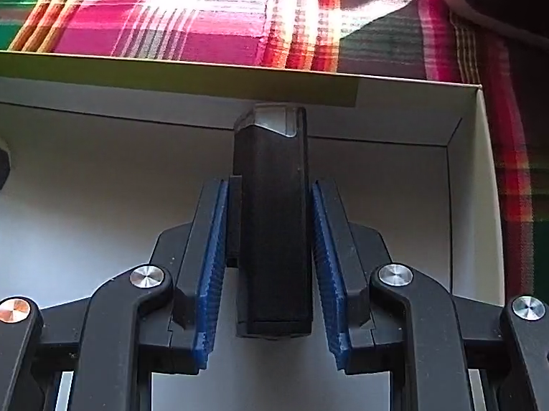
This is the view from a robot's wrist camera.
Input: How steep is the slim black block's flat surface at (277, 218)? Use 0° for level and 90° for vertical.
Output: 8°.
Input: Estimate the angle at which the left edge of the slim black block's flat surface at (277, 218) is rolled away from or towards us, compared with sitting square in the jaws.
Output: 3° towards.
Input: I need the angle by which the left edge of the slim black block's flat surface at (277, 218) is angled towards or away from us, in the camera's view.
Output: 5° towards.
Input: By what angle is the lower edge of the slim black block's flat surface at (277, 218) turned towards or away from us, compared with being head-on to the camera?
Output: 18° towards.
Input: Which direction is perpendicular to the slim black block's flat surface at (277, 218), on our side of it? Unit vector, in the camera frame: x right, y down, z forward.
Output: x=0.08, y=-0.33, z=-0.94
